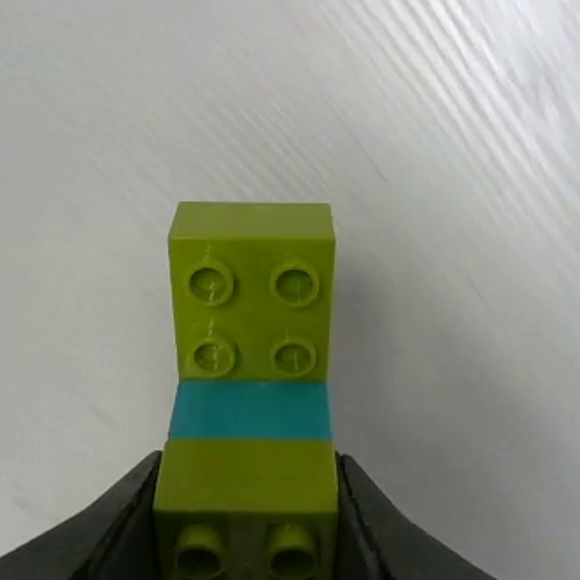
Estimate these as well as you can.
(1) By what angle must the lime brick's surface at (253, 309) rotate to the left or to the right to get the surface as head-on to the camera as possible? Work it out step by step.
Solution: Normal (right, down, forward): (-0.01, 0.37, -0.93)
Result: Turn it 4 deg right.
